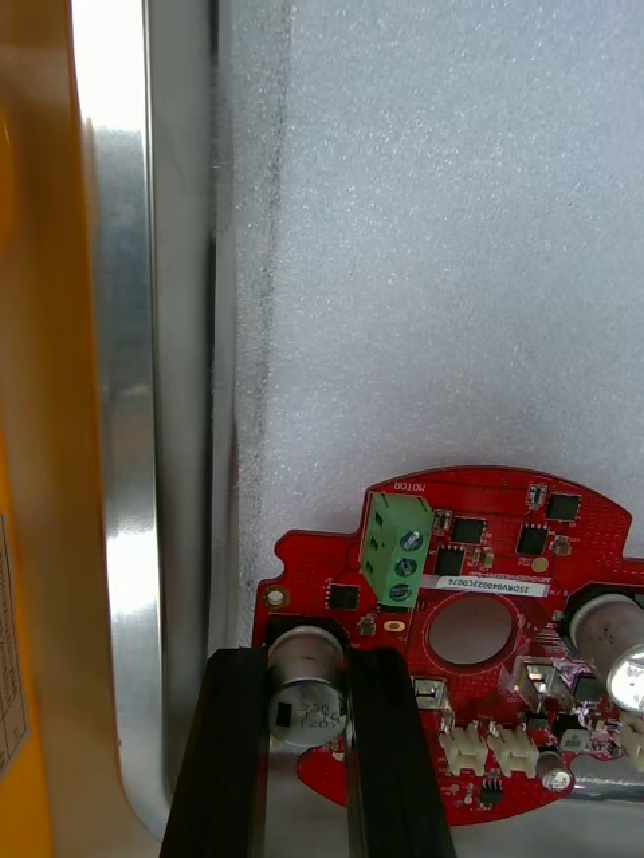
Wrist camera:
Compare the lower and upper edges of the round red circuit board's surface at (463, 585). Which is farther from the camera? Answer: lower
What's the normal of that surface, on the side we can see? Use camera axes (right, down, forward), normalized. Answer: [0.04, 0.24, -0.97]
